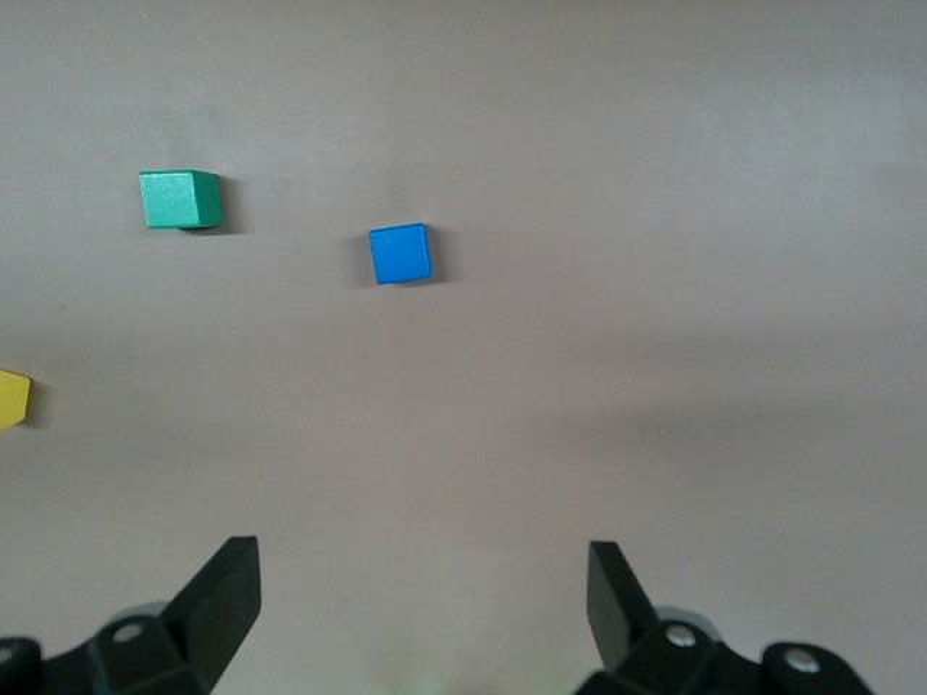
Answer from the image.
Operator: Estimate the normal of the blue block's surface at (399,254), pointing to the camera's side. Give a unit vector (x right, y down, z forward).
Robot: x=-0.03, y=0.18, z=-0.98
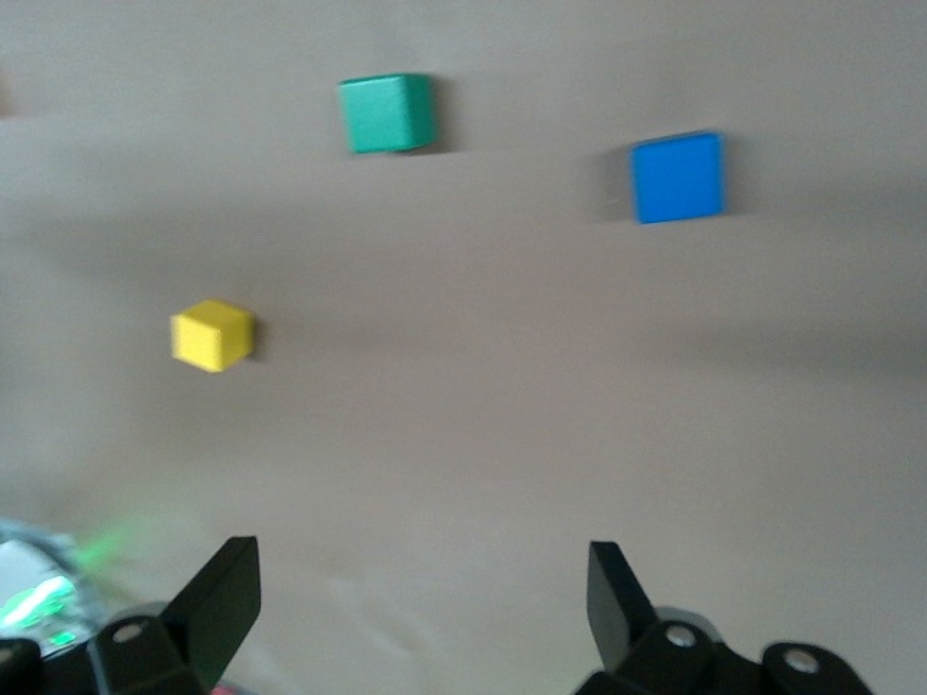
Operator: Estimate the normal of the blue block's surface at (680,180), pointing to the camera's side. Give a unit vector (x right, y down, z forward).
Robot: x=-0.33, y=0.38, z=-0.86
